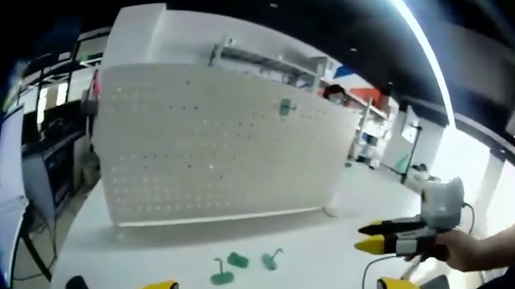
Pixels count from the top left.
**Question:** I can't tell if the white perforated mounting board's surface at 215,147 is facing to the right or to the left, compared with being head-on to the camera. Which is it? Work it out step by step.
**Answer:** Normal (right, down, forward): [0.39, 0.26, -0.88]
Result: Right

